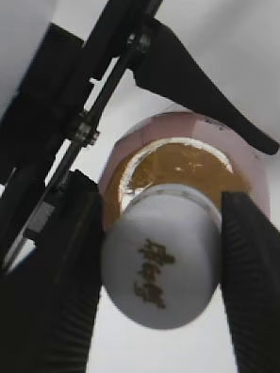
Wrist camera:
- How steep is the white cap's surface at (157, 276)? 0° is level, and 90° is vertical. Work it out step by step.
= Normal (right, down, forward): x=-0.23, y=0.28, z=-0.93
Up: x=-0.22, y=0.07, z=-0.97
Result: 12°.
